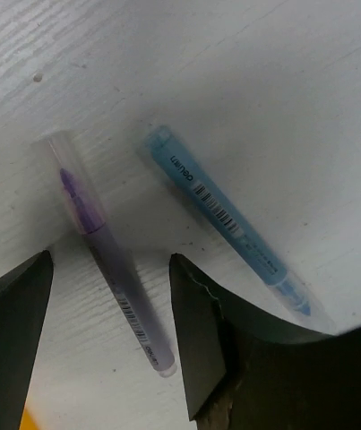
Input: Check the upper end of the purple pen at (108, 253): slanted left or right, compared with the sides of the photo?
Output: Left.
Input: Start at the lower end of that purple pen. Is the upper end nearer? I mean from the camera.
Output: Yep.
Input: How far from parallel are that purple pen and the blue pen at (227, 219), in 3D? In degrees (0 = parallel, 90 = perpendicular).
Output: 19°.
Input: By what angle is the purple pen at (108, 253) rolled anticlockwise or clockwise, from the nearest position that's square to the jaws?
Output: Anticlockwise by 27°.
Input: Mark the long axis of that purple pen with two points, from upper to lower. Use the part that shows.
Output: (49, 136) and (170, 375)
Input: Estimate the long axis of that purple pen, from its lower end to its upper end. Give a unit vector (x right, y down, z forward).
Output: (-0.35, -0.86, -0.38)
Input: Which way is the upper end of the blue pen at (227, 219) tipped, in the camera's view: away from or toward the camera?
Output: Toward.
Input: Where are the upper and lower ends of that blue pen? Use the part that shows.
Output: (152, 132) and (310, 315)
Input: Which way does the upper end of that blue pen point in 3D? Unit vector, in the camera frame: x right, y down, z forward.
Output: (-0.62, -0.67, -0.42)
